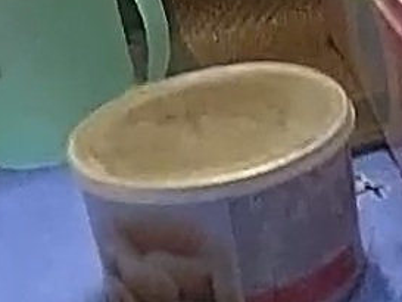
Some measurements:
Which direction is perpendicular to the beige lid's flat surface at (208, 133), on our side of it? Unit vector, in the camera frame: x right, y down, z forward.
(-0.19, -0.88, -0.43)

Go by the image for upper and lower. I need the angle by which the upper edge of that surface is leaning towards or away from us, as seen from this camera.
Away from us by 65°.

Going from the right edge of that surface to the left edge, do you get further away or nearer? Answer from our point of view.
Further away.

